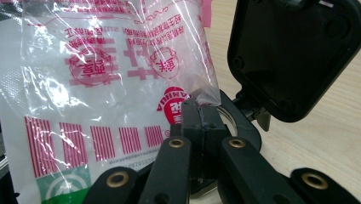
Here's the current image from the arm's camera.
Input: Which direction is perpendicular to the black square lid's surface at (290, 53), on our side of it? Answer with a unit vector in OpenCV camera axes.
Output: (-0.91, 0.32, -0.25)
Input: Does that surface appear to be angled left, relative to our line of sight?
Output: Yes
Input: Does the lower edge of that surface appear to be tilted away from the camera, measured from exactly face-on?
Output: Yes
